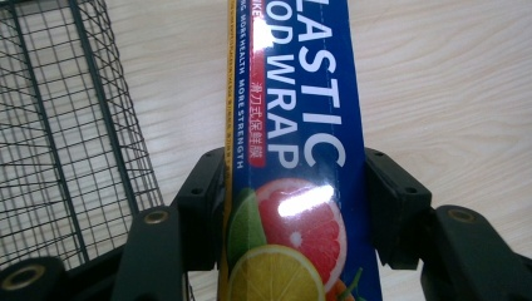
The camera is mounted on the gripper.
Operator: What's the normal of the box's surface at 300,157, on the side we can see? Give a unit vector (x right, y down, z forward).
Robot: x=0.21, y=-0.30, z=-0.93
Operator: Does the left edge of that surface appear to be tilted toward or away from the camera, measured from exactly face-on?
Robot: toward
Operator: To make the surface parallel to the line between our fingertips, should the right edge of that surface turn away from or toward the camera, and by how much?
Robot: turn it 12 degrees toward the camera
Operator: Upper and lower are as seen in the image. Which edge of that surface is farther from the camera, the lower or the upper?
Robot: upper
